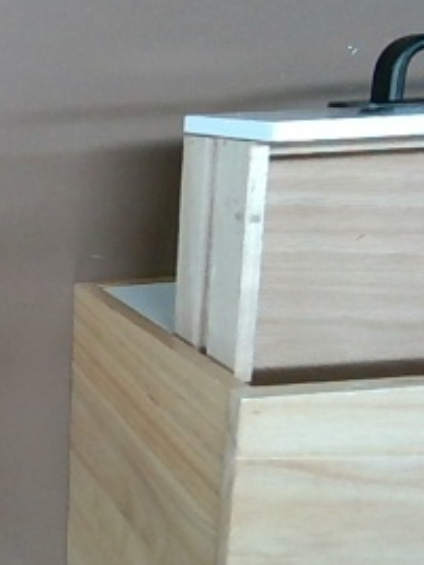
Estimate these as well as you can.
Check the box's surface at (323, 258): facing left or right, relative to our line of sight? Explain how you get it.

Normal (right, down, forward): [0.45, 0.28, -0.85]
Result: right

